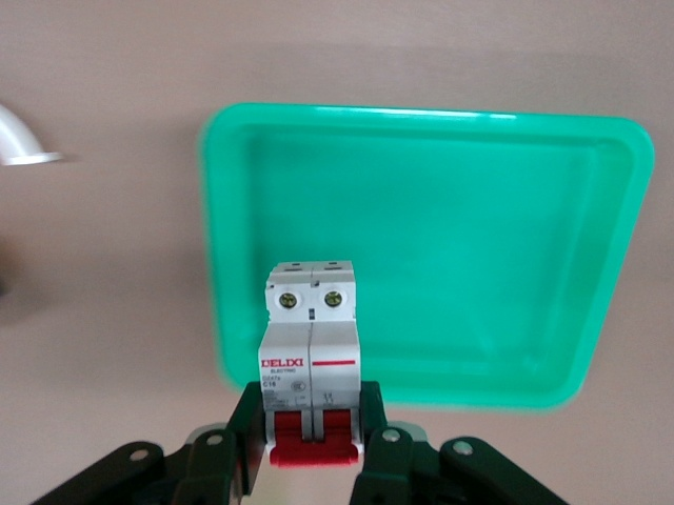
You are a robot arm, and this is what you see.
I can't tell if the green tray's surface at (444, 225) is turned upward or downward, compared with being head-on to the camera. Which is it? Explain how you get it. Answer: Normal (right, down, forward): x=-0.05, y=0.37, z=-0.93
Result: Downward
